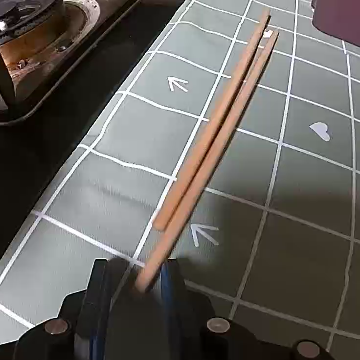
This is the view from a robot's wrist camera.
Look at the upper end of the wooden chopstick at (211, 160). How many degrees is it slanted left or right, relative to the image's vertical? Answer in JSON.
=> {"direction": "right", "degrees": 28}
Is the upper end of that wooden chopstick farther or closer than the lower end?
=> Farther
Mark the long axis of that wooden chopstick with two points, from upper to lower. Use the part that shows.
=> (275, 28) and (138, 289)
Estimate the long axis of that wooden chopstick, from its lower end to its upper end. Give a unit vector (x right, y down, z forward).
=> [0.44, -0.75, 0.50]
